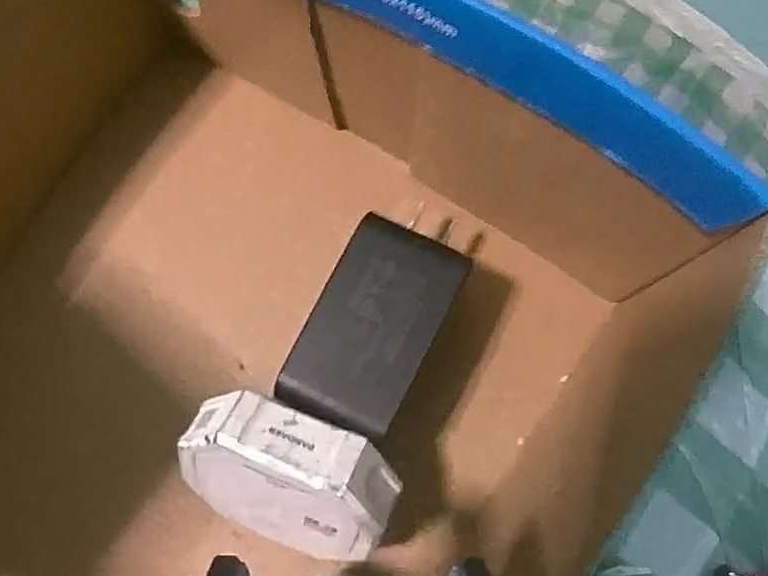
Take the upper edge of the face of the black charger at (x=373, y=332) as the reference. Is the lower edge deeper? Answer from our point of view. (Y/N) N
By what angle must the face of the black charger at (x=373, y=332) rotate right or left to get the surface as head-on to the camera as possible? turn it right by 2°
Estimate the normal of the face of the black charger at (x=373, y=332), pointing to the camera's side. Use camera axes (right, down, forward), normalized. [-0.02, -0.25, -0.97]
